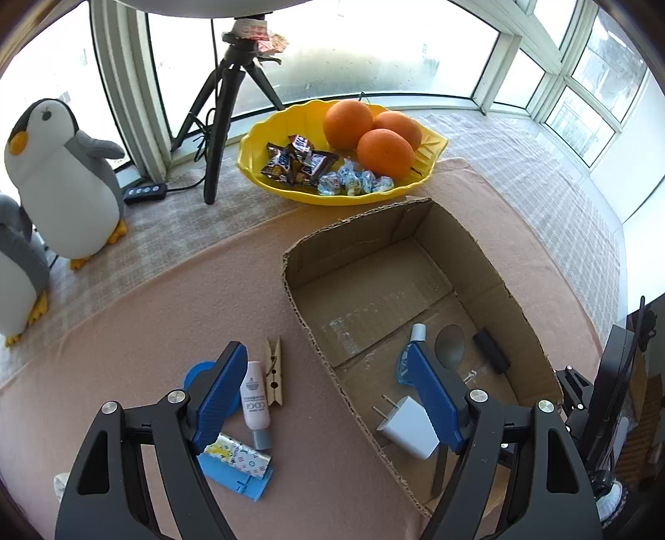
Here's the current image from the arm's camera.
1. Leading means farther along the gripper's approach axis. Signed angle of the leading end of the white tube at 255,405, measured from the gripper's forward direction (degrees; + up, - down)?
53
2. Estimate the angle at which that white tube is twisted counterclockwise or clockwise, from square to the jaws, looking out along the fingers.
8 deg counterclockwise
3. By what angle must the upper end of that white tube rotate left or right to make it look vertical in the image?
Turn it 7 deg right
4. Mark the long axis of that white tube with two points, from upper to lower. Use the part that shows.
251,361 and 261,449
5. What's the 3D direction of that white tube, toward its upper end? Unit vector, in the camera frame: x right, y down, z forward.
(-0.12, -0.92, 0.38)
